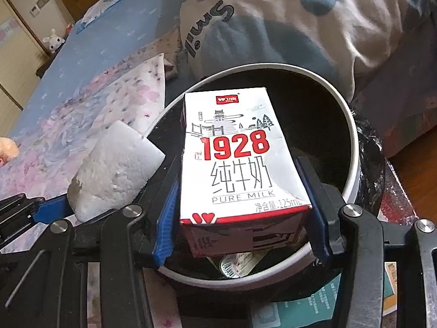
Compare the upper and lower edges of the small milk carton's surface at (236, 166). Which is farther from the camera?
Upper.
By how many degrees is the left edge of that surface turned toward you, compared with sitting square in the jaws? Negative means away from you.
-2
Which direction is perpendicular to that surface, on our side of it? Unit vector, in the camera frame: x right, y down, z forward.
x=-0.09, y=-0.67, z=-0.74
